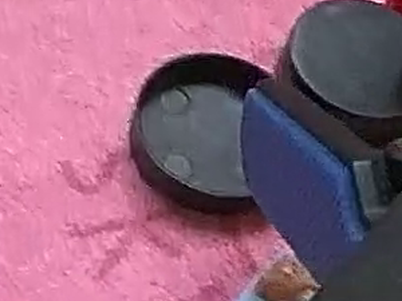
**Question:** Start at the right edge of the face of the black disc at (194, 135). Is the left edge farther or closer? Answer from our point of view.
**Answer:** closer

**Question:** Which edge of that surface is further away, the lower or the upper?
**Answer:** upper

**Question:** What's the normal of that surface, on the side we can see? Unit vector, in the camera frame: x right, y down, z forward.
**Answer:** x=0.17, y=-0.59, z=-0.79

